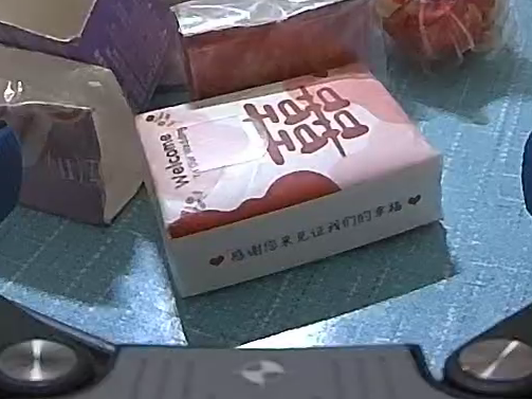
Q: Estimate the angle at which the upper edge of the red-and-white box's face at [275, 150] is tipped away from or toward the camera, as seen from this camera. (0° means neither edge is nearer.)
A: Away from the camera by 47 deg
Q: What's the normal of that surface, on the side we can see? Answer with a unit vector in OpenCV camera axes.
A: (-0.06, -0.69, -0.72)
